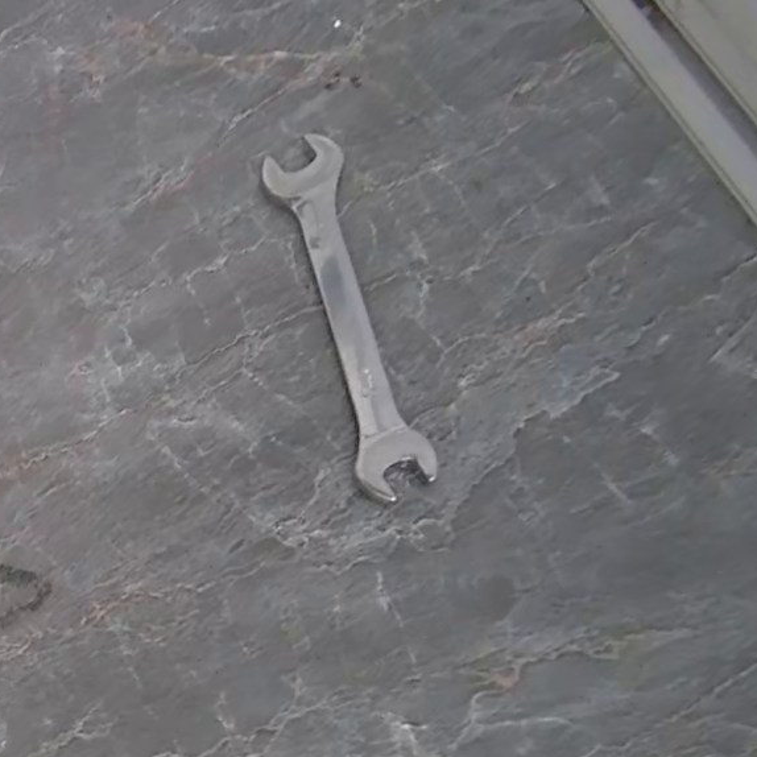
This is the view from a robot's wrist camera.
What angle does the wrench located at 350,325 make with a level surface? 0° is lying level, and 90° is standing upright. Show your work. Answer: Ends: lower 401,499; upper 296,140
Axis, upper to lower (right, down, forward): (0.29, 0.79, -0.55)
Up: (0.12, -0.59, -0.80)
Result: 1 degree
